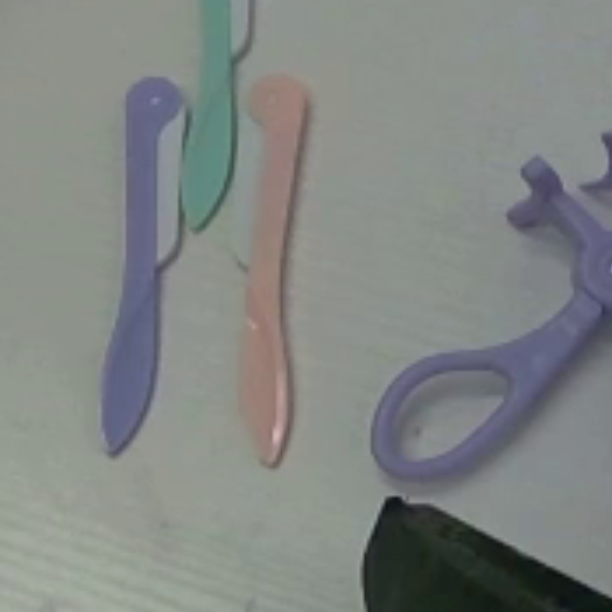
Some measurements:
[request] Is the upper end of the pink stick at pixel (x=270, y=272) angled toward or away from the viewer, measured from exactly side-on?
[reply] away
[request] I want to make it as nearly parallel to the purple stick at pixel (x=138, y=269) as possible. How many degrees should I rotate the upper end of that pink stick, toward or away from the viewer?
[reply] turn it away from the viewer by 1°
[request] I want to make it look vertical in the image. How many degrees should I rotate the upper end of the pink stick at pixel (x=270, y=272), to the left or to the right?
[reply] turn it left by 4°
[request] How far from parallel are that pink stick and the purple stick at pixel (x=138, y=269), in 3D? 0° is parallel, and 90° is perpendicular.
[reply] 3°
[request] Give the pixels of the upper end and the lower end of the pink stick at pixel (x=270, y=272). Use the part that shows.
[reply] (x=284, y=78) and (x=256, y=462)
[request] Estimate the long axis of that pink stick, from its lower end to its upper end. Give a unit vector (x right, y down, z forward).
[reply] x=0.06, y=-0.92, z=0.38
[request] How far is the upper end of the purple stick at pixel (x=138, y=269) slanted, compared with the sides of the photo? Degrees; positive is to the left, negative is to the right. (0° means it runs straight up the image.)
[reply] -3
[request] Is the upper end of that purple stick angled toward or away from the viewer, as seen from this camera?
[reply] away
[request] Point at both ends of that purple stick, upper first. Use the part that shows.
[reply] (x=148, y=77) and (x=128, y=457)
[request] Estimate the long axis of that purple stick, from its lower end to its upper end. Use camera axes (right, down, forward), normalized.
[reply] x=0.00, y=-0.92, z=0.40
